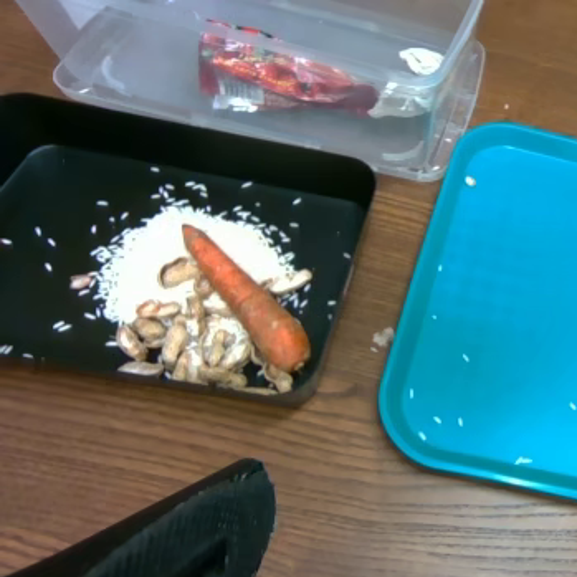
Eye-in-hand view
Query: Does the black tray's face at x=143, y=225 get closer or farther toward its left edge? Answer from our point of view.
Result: Farther
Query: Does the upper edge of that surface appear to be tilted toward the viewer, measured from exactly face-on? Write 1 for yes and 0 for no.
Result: 0
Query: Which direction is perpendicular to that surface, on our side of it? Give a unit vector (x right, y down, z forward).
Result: [-0.19, -0.50, -0.84]
